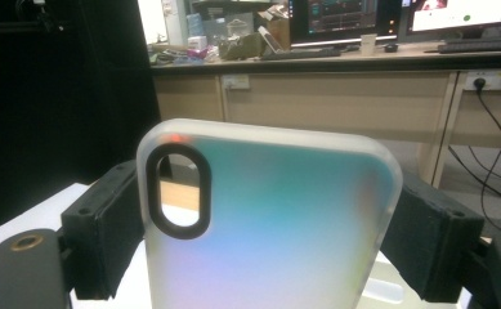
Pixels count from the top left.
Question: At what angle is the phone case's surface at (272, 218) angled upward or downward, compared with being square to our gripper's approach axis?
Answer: 5 deg down

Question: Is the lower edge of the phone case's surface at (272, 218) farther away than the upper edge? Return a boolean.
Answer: true

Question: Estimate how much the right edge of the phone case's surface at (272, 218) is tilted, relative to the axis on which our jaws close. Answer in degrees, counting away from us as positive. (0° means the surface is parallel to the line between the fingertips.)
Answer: -5

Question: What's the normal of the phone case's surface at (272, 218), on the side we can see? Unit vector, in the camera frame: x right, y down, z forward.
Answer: [-0.01, 0.39, -0.92]

